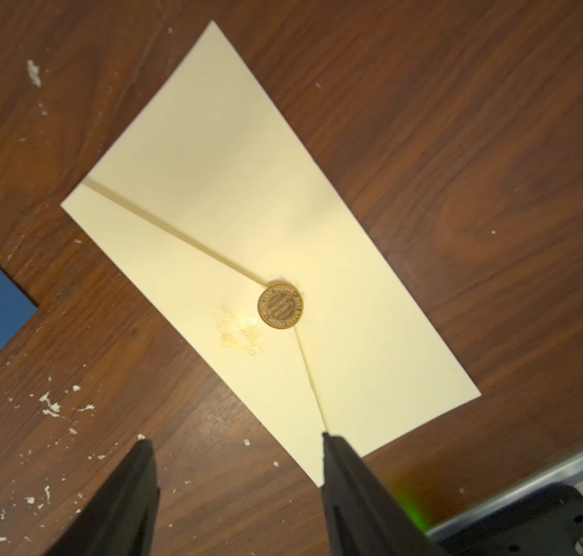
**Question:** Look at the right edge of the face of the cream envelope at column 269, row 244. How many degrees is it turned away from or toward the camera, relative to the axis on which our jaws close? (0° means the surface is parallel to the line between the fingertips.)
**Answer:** Toward the camera by 5°.

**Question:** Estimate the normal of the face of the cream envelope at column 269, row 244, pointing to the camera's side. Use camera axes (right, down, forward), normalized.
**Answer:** [0.12, 0.23, -0.97]

